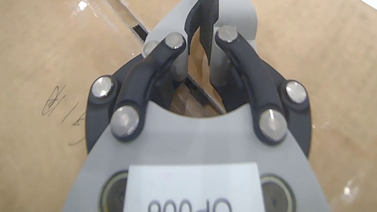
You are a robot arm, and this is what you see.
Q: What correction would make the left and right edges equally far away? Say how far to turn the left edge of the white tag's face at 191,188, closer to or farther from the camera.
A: Turn it 1 deg closer to the camera.
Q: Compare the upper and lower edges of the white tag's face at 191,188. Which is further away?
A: The upper edge.
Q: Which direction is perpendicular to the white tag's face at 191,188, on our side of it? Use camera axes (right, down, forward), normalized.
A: [-0.03, -0.47, -0.88]
